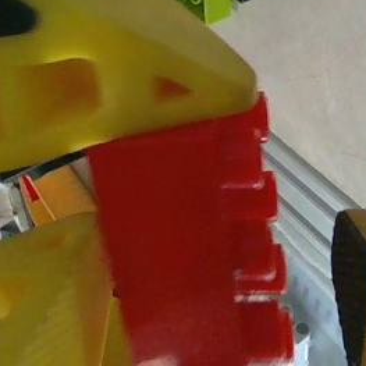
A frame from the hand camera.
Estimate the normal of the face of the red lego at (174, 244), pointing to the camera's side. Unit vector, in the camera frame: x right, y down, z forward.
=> x=-0.15, y=0.49, z=-0.86
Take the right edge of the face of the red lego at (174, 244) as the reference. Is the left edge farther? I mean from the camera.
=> Yes
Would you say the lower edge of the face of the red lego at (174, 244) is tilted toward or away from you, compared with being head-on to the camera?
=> Away from me
